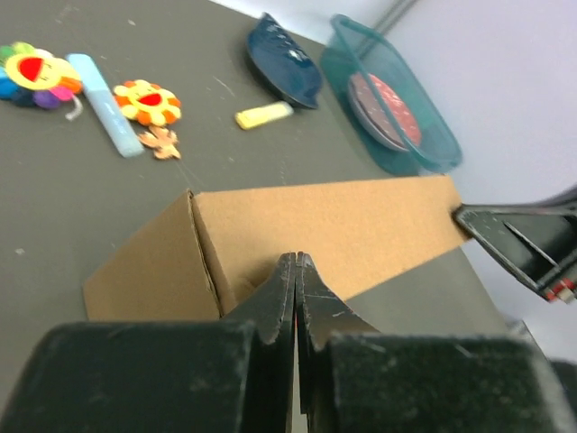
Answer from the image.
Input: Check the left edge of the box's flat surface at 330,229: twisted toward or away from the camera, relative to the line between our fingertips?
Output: Toward.
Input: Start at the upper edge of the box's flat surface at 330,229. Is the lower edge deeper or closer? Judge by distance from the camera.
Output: Closer.
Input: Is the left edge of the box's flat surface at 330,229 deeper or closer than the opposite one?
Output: Closer.
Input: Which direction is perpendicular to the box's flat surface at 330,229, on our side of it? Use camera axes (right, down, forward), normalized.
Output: x=0.61, y=-0.41, z=-0.68
